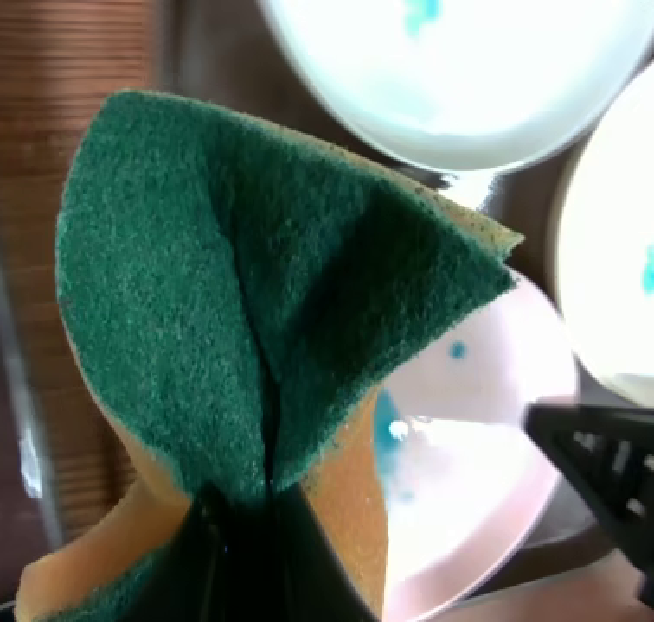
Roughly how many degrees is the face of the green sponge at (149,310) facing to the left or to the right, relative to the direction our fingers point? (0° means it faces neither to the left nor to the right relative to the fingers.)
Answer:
to the left by 5°
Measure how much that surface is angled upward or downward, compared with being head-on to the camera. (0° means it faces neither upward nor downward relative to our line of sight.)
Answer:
downward by 5°
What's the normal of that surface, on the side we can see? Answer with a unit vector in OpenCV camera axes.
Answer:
x=0.04, y=0.09, z=-0.99
